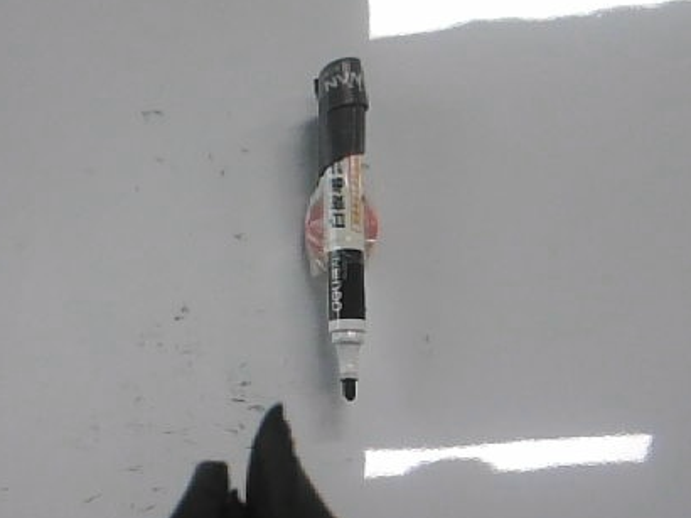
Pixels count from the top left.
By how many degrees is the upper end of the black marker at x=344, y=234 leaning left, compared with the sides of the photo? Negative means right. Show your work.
Ends: upper x=338, y=58; lower x=351, y=400
Result: 2
